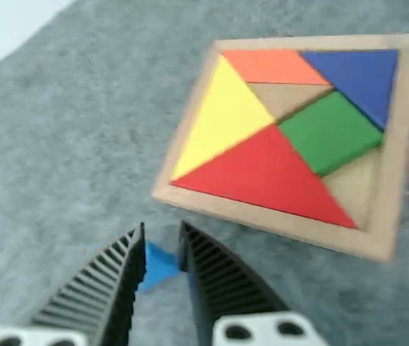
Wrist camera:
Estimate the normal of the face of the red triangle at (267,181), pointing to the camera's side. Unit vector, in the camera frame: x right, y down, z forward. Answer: x=-0.32, y=-0.35, z=-0.88
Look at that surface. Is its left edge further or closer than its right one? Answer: Further.
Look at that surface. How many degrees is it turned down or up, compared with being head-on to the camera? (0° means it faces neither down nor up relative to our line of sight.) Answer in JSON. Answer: {"direction": "up", "degrees": 20}
